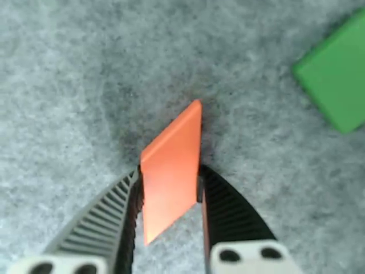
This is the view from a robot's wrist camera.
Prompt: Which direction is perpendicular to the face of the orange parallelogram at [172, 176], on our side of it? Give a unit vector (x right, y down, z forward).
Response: (0.05, 0.46, -0.89)

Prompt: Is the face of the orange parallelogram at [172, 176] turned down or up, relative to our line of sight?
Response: down

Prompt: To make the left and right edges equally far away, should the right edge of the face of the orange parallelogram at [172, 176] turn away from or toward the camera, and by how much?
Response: turn it 1 deg toward the camera

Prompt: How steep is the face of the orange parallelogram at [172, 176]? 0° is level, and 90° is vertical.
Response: 6 deg

